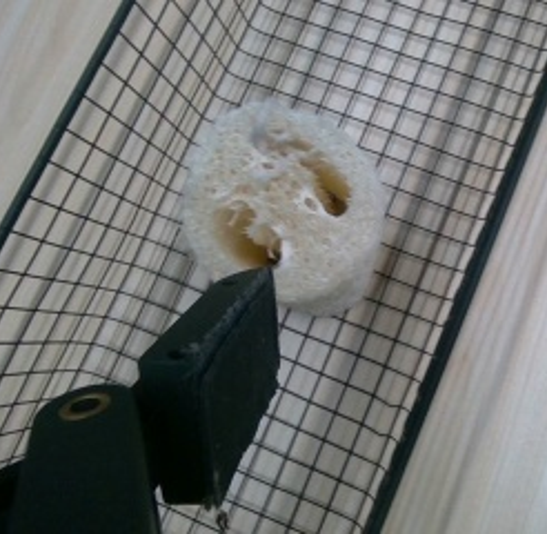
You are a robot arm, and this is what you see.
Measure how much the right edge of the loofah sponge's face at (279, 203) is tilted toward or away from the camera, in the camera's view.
11 degrees toward
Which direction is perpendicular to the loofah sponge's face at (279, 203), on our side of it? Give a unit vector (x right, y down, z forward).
x=-0.20, y=0.10, z=-0.97
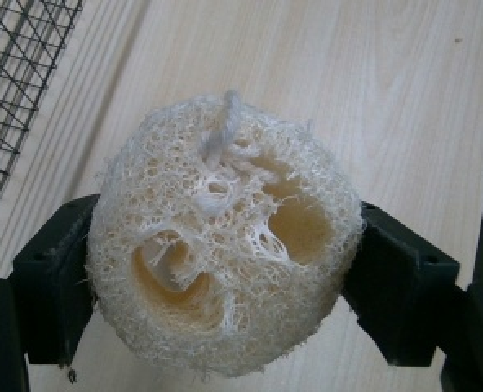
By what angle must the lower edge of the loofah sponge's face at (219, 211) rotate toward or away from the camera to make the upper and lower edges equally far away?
Turn it 2 degrees toward the camera
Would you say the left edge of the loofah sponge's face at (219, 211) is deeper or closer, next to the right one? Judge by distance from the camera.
Closer
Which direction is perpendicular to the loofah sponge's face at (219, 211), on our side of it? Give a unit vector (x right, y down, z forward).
x=0.26, y=-0.01, z=-0.97
